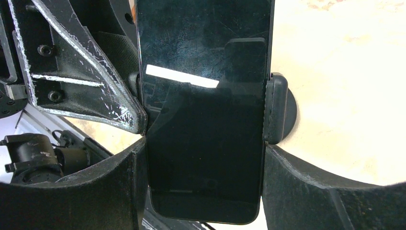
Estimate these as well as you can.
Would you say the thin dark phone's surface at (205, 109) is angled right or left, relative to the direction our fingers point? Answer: Left.
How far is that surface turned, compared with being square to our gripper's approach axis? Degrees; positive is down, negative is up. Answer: -38
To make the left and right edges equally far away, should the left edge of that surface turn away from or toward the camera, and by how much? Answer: Turn it toward the camera by 8 deg.
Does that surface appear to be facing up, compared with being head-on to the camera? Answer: No.
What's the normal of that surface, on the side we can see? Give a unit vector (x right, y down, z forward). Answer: x=-0.14, y=0.22, z=-0.97
